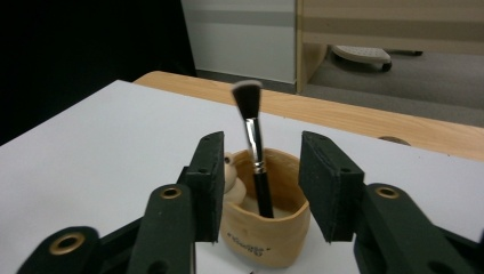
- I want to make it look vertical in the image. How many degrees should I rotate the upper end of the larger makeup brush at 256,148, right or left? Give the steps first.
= Ends: upper 244,80; lower 267,218
Result: turn it right by 10°
